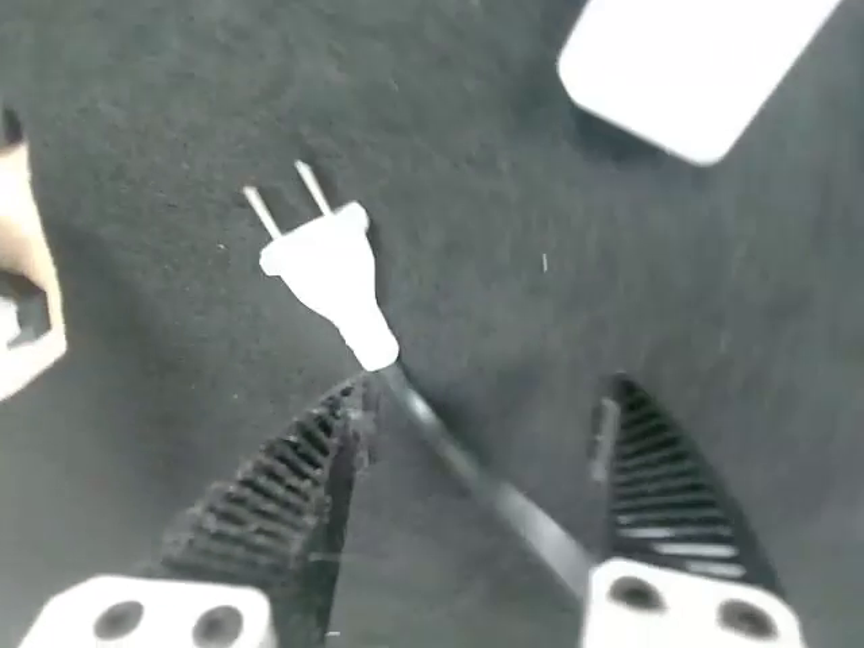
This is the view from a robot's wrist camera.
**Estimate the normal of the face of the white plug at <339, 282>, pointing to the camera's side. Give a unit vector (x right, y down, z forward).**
[-0.07, 0.47, -0.88]

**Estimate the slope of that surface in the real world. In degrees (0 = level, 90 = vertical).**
1 degree.

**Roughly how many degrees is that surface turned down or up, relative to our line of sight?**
Down by 25 degrees.

